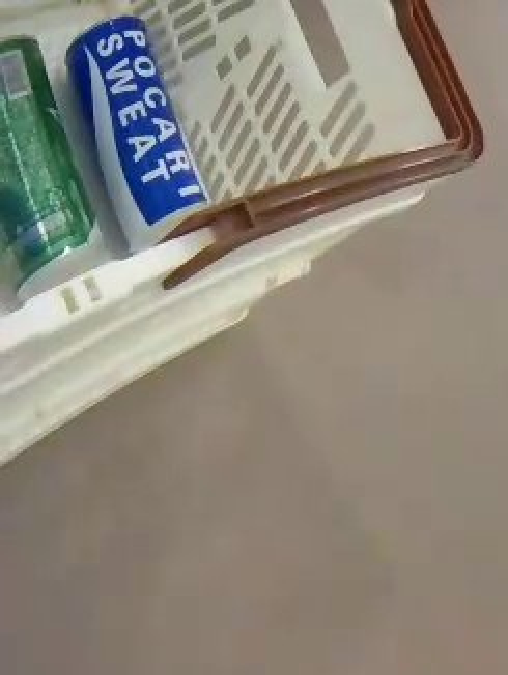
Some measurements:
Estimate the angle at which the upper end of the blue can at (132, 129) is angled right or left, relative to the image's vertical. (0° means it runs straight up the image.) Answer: 16 degrees left
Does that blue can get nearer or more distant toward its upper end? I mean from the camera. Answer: more distant
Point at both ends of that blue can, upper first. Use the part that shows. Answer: (104, 21) and (168, 237)
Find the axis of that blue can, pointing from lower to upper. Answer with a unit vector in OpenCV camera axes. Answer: [-0.42, -0.90, 0.08]
